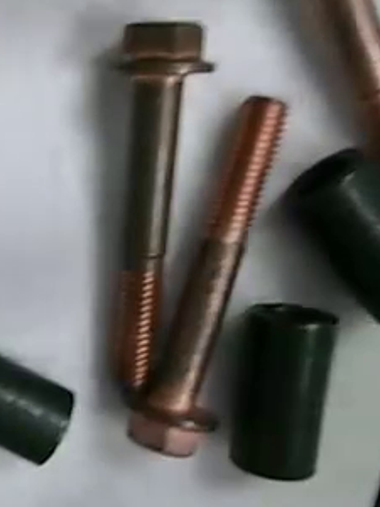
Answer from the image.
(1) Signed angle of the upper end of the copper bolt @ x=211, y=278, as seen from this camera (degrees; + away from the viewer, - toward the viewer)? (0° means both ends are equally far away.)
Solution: 1
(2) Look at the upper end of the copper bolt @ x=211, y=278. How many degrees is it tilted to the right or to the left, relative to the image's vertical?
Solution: To the right by 18°.
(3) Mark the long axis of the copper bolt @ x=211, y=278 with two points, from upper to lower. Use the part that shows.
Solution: x=270, y=99 and x=155, y=450
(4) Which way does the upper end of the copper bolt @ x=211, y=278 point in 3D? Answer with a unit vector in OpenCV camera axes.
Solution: [0.29, -0.96, 0.04]
